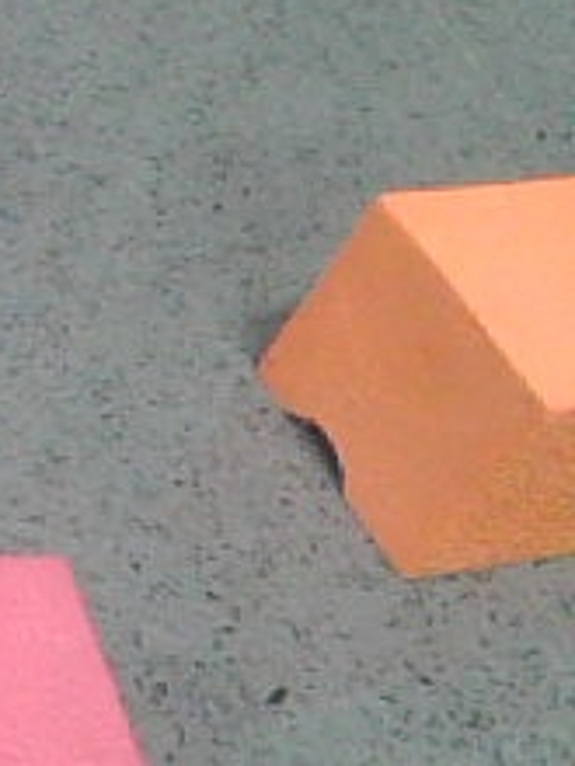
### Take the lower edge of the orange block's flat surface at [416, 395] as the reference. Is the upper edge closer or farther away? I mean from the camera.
closer

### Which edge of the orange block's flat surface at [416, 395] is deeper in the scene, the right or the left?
the left edge

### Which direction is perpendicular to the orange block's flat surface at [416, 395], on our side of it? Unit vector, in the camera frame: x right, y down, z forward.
x=-0.79, y=0.12, z=-0.60

